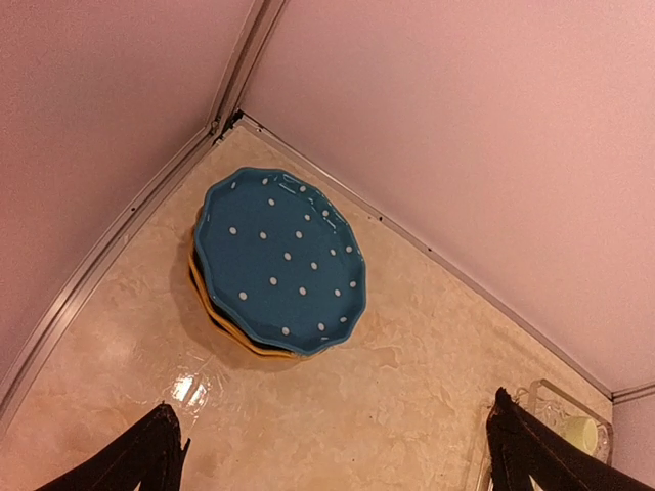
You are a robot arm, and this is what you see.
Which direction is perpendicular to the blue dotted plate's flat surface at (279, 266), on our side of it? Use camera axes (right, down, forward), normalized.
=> [0.63, -0.40, -0.67]
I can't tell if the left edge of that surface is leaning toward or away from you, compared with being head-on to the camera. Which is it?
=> toward me
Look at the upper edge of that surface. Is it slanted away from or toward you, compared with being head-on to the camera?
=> away from me
